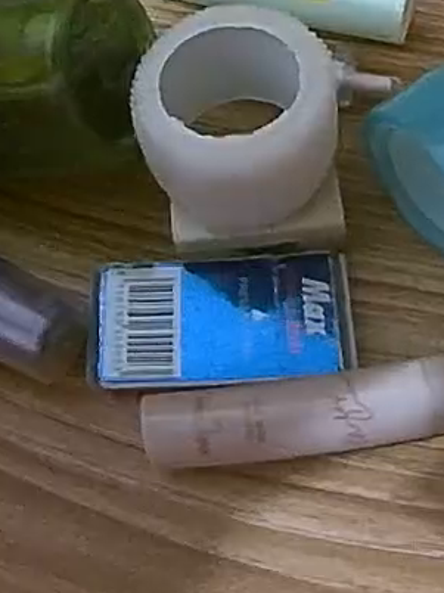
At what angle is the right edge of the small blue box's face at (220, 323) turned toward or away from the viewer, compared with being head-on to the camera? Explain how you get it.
Normal (right, down, forward): (-0.13, -0.36, -0.93)
Result: 8 degrees toward
